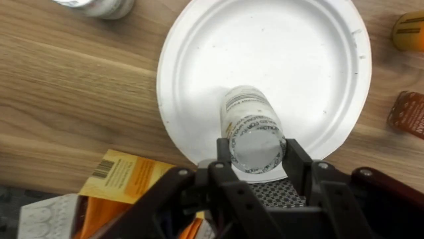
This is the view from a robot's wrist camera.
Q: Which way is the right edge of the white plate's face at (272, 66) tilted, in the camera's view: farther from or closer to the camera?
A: Farther.
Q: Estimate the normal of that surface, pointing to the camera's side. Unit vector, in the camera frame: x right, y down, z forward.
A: [0.08, 0.33, -0.94]
